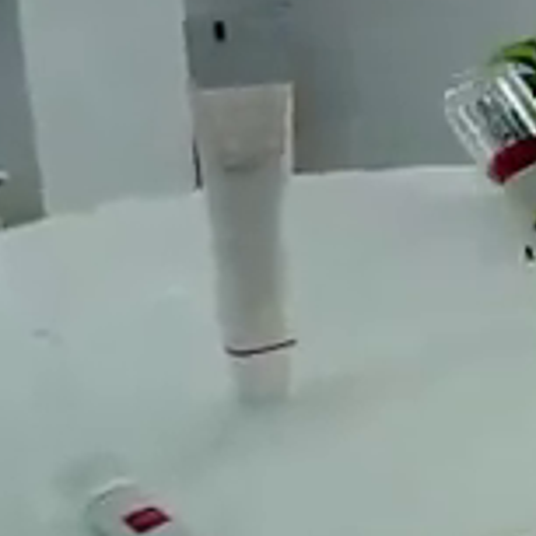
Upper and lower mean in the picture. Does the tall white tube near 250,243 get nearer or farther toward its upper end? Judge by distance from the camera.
Nearer.

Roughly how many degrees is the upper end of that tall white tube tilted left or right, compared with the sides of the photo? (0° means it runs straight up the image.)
Left by 5 degrees.

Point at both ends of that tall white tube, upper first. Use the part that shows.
237,88 and 261,400

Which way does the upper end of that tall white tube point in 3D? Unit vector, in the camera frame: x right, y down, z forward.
(-0.06, -0.97, -0.22)

